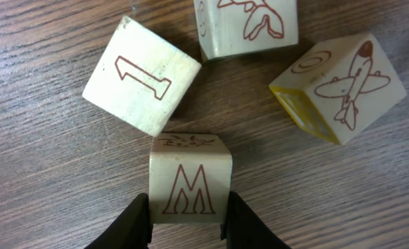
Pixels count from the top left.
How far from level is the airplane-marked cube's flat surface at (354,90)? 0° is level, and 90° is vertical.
1°

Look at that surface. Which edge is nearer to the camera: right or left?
the left edge

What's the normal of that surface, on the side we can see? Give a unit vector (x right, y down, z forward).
[0.14, 0.21, -0.97]

